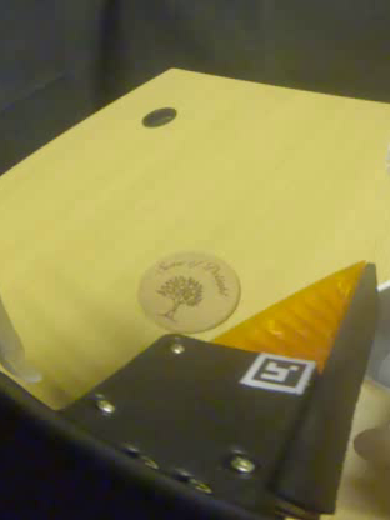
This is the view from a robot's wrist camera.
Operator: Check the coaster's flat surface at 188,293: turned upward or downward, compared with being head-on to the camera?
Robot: Up.
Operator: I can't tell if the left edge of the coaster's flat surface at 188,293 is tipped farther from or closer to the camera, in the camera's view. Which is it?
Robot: Farther.
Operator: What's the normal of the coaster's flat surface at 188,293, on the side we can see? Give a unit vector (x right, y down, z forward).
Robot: x=-0.36, y=-0.62, z=-0.70
